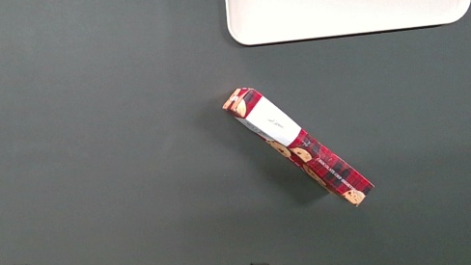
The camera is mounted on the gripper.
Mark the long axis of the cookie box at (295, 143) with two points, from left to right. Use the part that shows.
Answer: (231, 93) and (364, 199)
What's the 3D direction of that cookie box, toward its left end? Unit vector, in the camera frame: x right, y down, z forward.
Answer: [-0.77, -0.61, -0.18]
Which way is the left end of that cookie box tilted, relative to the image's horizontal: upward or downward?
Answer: up
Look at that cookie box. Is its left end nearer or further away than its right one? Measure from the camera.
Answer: nearer
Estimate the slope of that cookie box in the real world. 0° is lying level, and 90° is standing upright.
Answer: 3 deg
